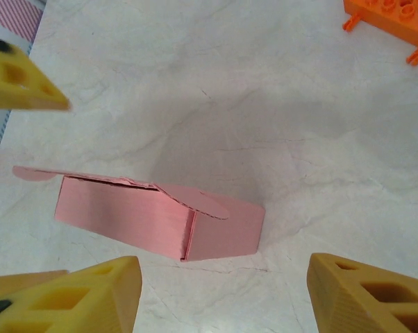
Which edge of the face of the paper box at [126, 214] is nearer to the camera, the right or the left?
Right.
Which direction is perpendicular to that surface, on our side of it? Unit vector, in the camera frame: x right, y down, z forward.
x=-0.55, y=-0.16, z=-0.82
